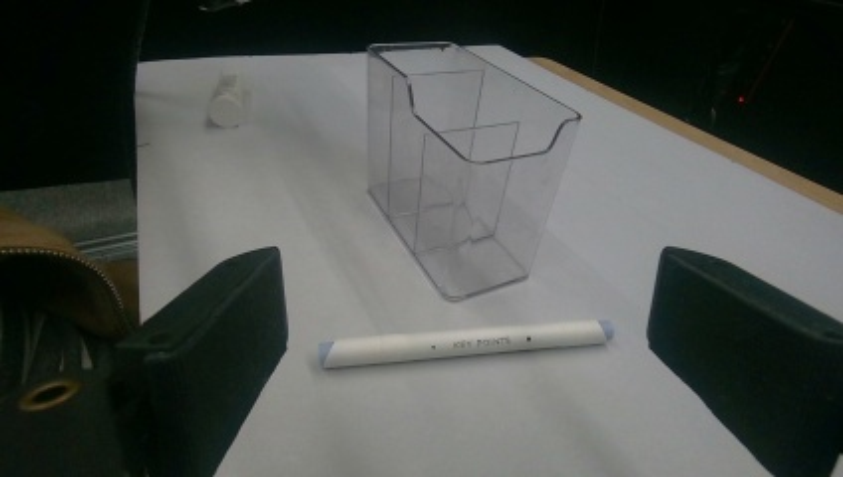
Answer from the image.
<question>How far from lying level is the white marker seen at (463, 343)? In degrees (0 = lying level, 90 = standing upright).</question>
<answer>0 deg</answer>
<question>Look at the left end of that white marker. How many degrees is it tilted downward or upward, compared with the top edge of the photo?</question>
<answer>down by 5 deg</answer>
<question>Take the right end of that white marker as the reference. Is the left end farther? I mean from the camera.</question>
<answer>no</answer>
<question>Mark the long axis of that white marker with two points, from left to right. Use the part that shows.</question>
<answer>(319, 355) and (613, 330)</answer>
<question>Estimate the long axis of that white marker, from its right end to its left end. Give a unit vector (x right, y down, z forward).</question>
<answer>(-0.98, 0.03, -0.20)</answer>
